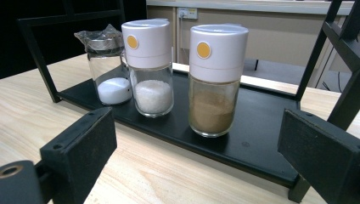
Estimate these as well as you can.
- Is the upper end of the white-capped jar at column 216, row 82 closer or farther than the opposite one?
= closer
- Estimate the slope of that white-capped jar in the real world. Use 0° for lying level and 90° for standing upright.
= 89°
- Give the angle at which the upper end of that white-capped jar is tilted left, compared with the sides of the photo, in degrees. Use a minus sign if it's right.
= -7
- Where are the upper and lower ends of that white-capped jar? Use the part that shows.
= column 222, row 24 and column 209, row 137
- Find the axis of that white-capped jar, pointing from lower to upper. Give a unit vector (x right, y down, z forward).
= [0.00, -0.84, -0.54]
